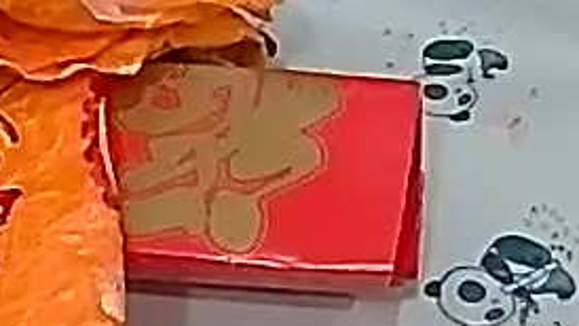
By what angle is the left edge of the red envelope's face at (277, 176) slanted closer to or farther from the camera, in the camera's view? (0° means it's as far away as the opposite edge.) 4° farther
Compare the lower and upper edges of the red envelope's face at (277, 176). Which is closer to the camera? lower
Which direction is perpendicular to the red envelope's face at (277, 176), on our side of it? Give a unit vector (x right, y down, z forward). x=-0.06, y=-0.52, z=-0.85
